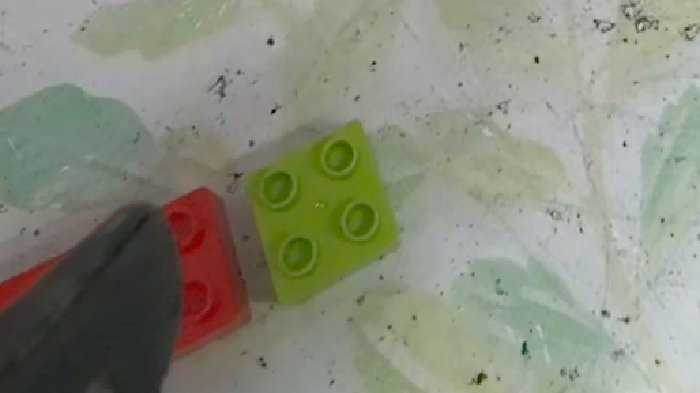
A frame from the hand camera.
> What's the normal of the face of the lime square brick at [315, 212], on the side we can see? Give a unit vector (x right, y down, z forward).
(-0.12, -0.11, -0.99)
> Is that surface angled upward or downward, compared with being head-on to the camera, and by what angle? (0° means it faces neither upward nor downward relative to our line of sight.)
6° upward
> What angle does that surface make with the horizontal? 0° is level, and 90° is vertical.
2°
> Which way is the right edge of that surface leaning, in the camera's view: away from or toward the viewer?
toward the viewer
